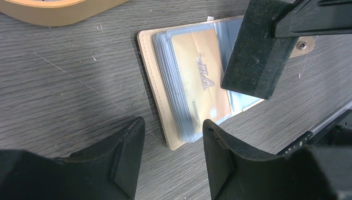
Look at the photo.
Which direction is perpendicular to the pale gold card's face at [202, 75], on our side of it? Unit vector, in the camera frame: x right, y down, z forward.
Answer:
x=0.54, y=0.04, z=-0.84
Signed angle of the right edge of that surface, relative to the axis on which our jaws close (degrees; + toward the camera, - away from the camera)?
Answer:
-33
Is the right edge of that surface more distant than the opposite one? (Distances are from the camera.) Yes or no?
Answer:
yes
